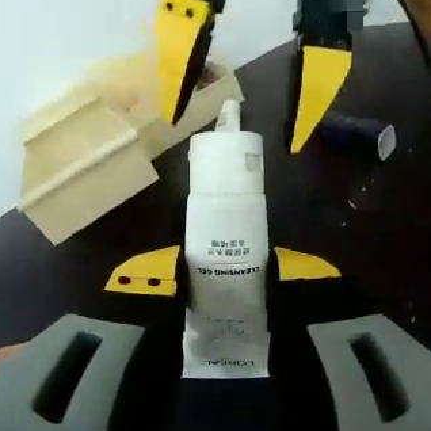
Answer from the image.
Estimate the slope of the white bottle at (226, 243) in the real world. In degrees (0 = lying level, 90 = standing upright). 47°
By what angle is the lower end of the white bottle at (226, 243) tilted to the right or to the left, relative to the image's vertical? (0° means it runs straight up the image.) 0°
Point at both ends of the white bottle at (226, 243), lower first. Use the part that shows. (226, 381) and (225, 101)
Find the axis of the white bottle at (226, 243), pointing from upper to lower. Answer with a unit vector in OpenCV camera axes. [0.00, 1.00, 0.05]
